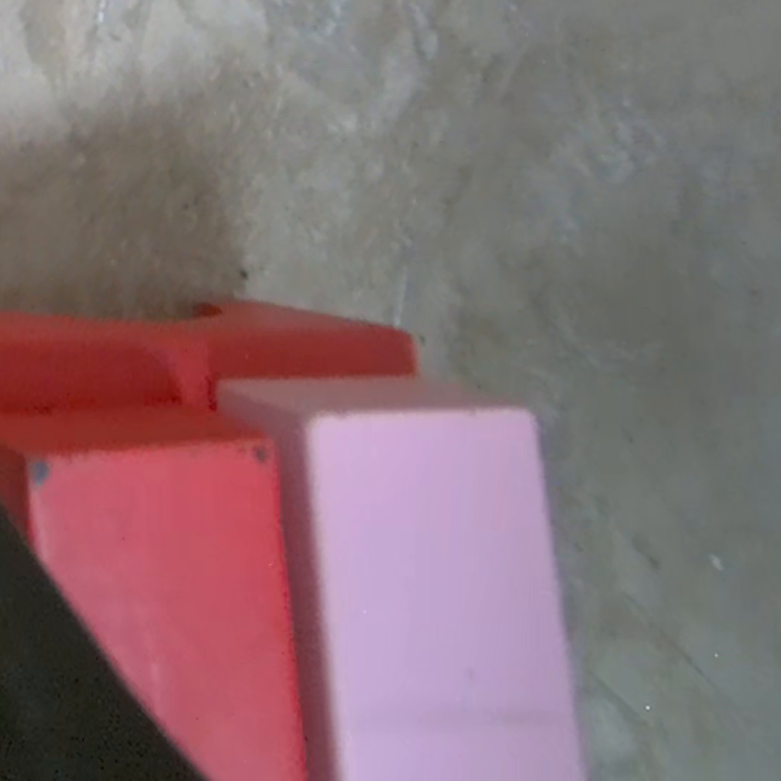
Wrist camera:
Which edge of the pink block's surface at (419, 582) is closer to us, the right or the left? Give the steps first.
Normal (right, down, forward): (0.69, 0.11, -0.72)
Result: Left.
